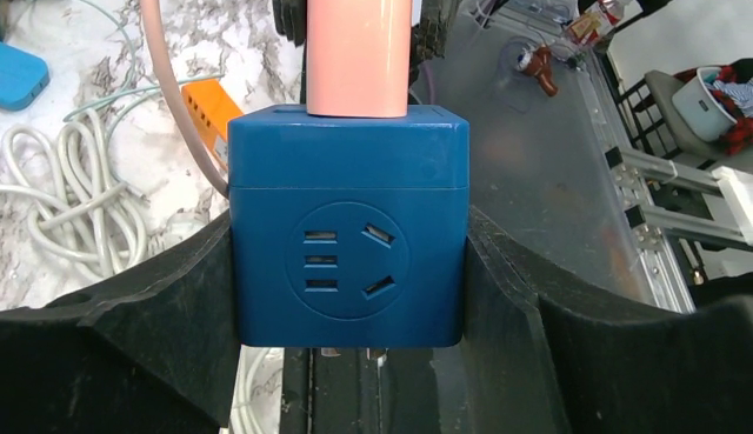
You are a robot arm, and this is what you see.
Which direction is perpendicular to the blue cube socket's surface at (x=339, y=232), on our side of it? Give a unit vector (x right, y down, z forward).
[0.01, 0.28, -0.96]
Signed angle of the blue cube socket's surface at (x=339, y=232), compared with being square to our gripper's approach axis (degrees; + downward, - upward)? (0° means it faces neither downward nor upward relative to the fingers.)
-41
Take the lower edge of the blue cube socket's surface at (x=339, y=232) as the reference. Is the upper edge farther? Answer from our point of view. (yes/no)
No.
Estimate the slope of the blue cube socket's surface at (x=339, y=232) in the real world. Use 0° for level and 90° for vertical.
48 degrees.
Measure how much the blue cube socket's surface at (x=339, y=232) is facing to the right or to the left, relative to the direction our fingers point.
To the right by 1 degree.
